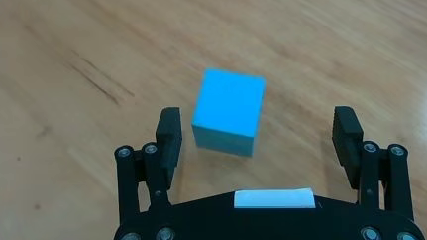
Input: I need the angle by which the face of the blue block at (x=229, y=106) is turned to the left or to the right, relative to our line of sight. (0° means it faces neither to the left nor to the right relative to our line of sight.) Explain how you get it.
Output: Normal (right, down, forward): x=-0.05, y=-0.38, z=-0.92
Result: 1° left
